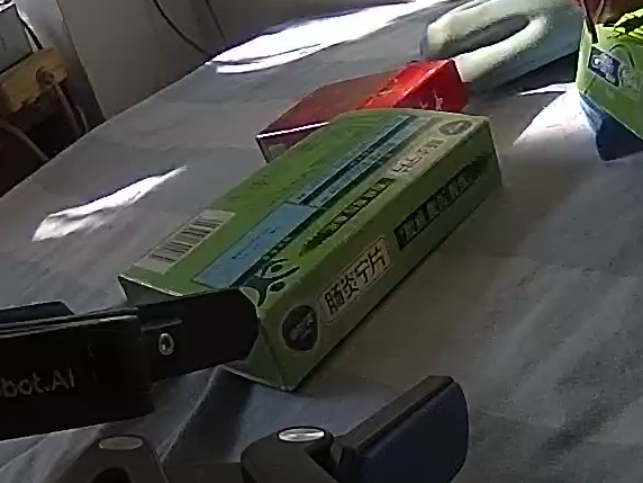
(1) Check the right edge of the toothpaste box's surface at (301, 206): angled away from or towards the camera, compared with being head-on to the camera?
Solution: Towards.
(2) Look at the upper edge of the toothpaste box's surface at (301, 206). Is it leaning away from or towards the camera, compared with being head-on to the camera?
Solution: Away.
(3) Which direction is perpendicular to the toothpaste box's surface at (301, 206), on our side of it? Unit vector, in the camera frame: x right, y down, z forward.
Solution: [-0.31, -0.83, -0.47]
